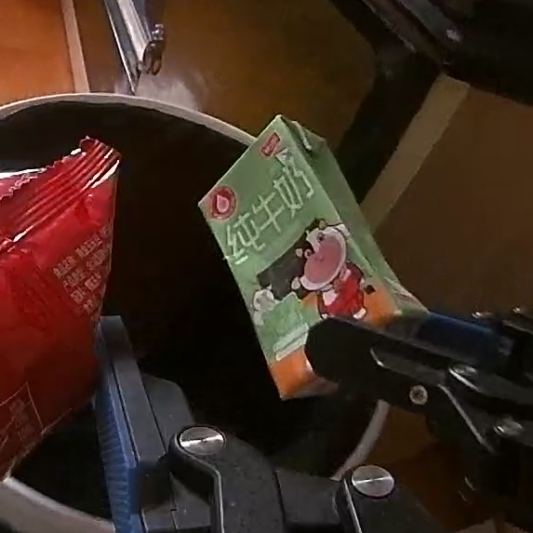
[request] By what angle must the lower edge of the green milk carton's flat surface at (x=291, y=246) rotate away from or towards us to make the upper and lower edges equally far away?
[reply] Turn it 15 deg away from us
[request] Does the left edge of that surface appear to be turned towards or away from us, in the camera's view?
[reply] Away
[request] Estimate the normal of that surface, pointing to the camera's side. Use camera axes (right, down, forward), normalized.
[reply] (-0.52, -0.21, -0.83)
